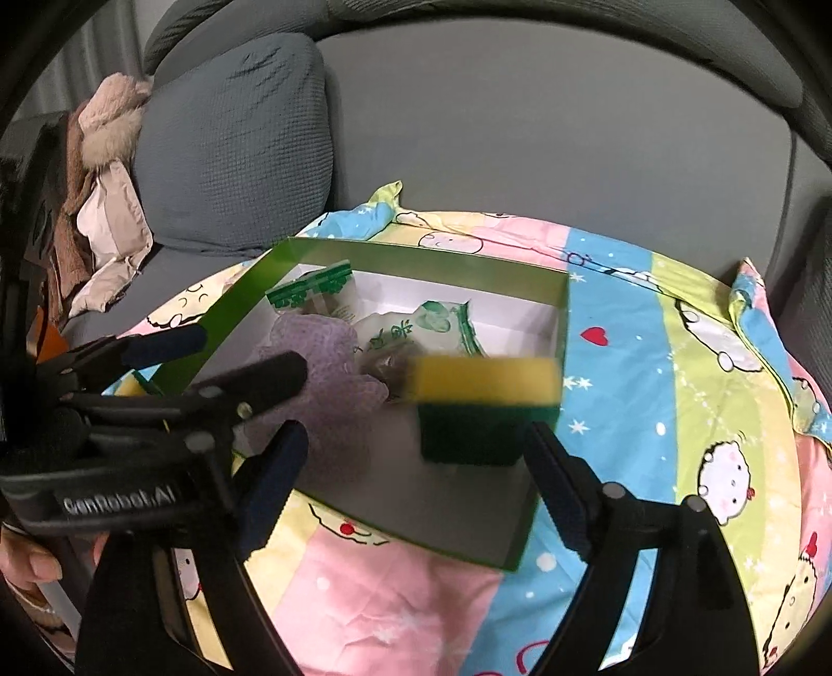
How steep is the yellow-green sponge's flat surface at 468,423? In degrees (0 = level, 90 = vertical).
90 degrees.
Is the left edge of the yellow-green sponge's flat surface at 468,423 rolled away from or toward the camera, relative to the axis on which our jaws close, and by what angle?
Away from the camera by 9 degrees.
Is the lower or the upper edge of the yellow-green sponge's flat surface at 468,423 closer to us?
The upper edge.
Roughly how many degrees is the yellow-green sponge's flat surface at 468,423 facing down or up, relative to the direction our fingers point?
Down by 32 degrees.
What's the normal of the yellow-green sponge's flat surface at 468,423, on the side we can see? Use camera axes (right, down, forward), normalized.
x=-0.16, y=0.72, z=-0.67
